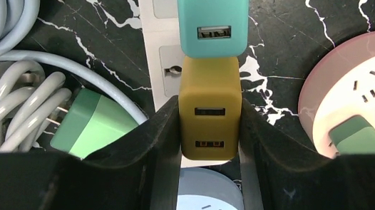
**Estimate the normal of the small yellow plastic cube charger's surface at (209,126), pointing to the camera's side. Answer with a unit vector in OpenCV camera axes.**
(-0.12, 0.58, -0.81)

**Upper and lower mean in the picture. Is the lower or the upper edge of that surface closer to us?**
upper

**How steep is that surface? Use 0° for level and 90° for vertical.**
7 deg

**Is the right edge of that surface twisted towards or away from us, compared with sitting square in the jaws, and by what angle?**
2 deg towards

